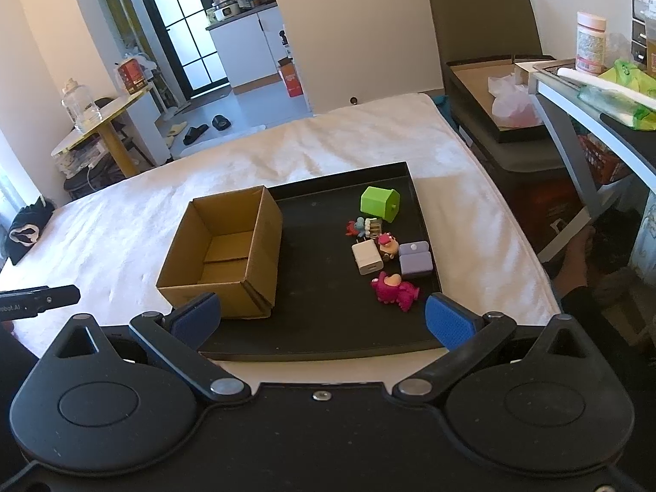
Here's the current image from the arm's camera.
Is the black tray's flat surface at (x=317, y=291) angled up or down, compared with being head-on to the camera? up
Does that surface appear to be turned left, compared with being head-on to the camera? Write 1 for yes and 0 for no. 1
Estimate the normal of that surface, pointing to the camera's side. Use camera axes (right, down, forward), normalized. x=-0.23, y=-0.64, z=-0.73
